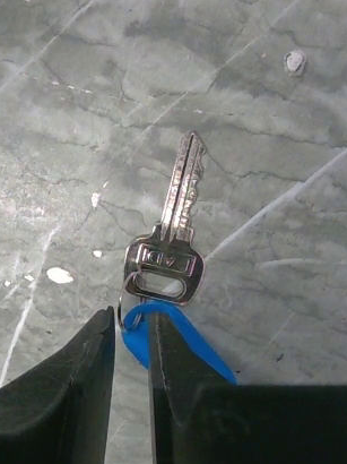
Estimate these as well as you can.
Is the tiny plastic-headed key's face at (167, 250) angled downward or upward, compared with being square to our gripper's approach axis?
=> Up
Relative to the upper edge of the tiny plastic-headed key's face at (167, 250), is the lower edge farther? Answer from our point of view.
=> Yep
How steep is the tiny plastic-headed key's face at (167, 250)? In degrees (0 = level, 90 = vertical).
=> 4 deg
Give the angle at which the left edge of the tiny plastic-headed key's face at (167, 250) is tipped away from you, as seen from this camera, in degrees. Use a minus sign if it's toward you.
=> 3
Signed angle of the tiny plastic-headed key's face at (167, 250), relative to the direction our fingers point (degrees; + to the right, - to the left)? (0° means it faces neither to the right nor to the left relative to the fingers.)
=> -6
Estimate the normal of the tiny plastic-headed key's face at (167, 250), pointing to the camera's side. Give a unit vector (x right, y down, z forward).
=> x=-0.04, y=0.23, z=-0.97
